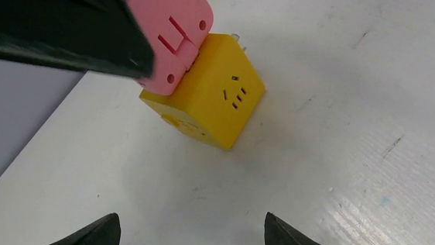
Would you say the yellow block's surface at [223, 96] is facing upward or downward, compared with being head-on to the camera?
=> Down.
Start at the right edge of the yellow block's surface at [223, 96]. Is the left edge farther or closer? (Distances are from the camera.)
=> Closer.
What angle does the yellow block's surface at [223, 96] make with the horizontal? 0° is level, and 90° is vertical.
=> 90 degrees.
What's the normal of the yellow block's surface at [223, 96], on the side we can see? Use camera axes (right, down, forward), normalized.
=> x=0.71, y=0.23, z=-0.67
